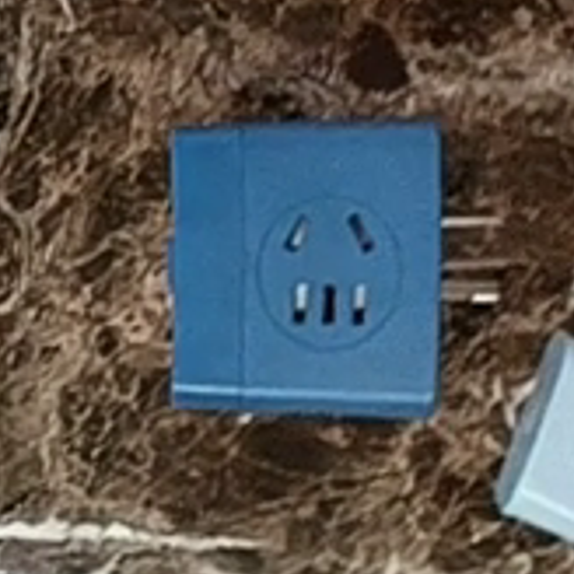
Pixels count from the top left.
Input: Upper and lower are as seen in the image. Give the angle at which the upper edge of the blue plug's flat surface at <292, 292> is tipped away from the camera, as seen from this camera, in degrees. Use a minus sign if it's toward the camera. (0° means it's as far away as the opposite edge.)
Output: -5
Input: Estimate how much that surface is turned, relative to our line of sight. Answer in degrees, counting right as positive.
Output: -3
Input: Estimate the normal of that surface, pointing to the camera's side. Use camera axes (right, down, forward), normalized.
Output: x=-0.05, y=0.08, z=-1.00
